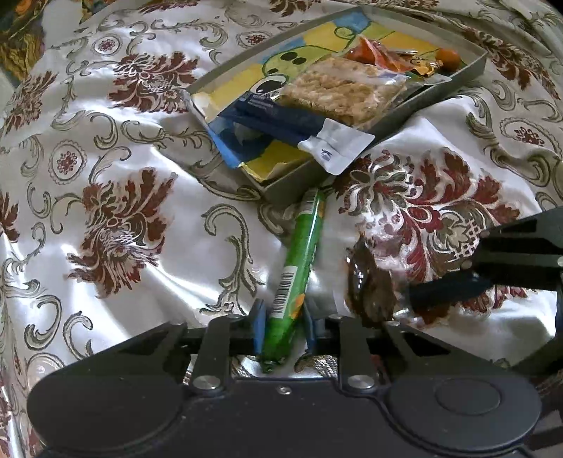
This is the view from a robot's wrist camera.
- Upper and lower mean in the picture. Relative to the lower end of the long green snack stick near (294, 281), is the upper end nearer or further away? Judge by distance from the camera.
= Further away.
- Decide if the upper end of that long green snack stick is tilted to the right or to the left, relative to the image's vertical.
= To the right.
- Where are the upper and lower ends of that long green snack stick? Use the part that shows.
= (317, 188) and (268, 372)
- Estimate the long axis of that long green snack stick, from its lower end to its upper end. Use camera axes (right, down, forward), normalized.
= x=0.25, y=-0.76, z=0.60
